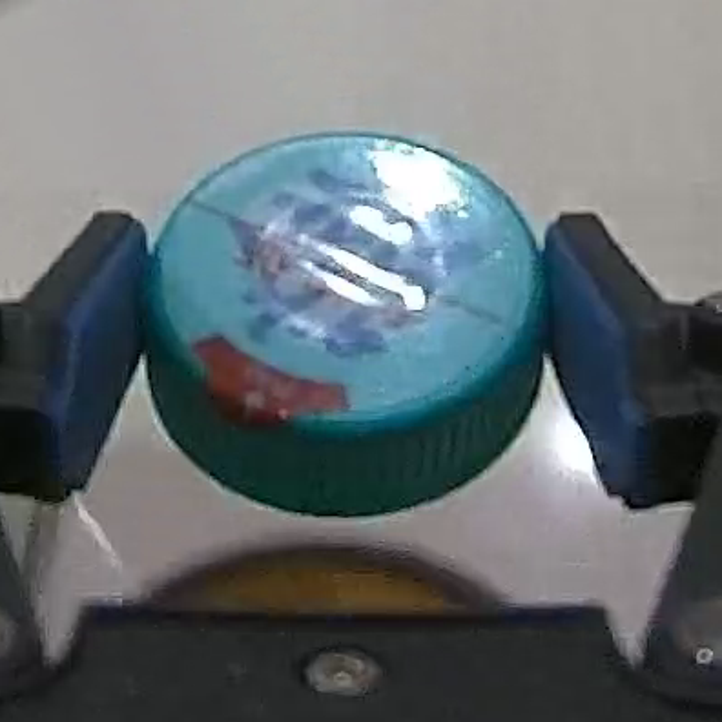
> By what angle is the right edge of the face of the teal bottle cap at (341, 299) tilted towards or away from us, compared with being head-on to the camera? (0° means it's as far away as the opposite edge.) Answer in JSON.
{"direction": "towards", "degrees": 2}
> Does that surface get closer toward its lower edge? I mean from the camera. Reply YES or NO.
YES
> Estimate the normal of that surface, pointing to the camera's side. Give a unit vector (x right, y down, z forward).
x=-0.02, y=-0.58, z=-0.81
